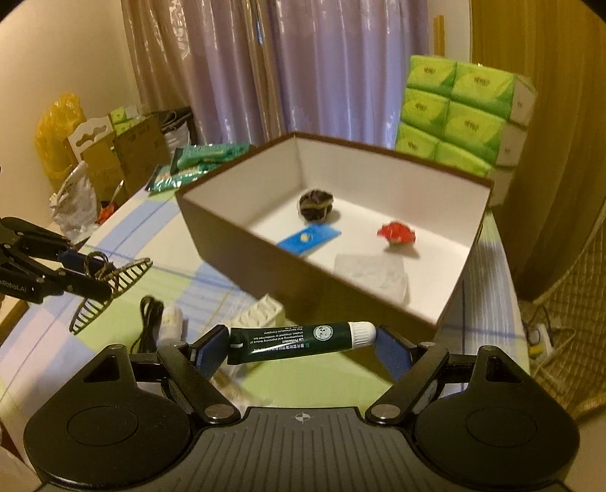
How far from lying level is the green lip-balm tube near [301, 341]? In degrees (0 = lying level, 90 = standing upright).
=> 2°
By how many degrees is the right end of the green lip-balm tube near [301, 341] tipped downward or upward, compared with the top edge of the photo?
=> 6° up
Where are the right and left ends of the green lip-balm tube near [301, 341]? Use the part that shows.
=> [375, 331] and [226, 347]
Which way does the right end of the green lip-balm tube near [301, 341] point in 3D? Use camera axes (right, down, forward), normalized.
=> (0.99, -0.11, 0.03)
